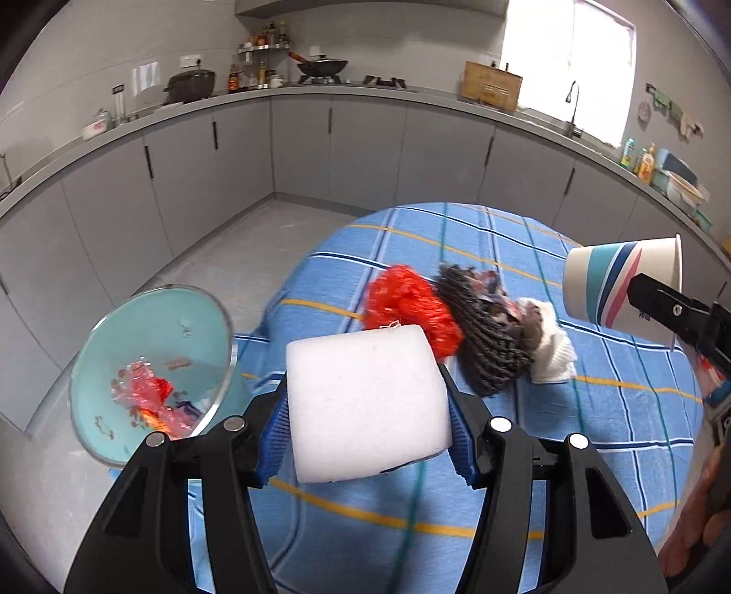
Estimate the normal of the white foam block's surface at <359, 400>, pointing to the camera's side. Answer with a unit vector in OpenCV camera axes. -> (0.08, -0.63, -0.77)
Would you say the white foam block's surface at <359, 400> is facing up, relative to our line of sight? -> Yes
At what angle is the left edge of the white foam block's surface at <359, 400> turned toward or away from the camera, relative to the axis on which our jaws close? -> Toward by 4 degrees
